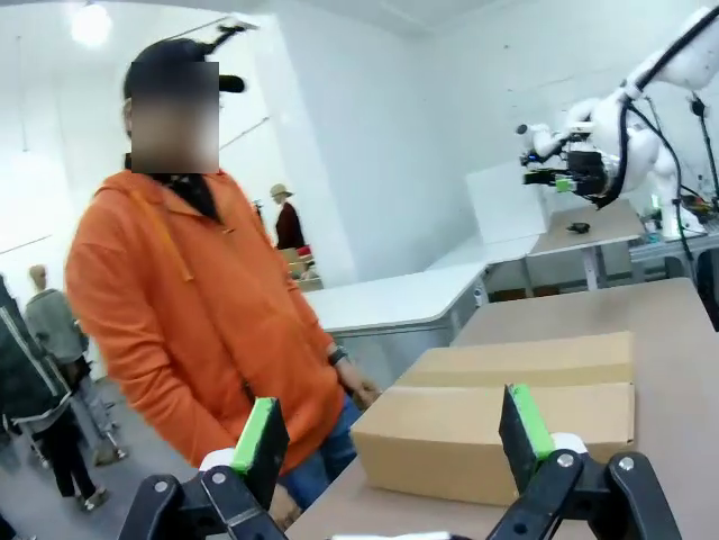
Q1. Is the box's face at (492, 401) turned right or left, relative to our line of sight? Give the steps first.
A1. Normal (right, down, forward): [-0.26, -0.95, -0.16]
Result: left

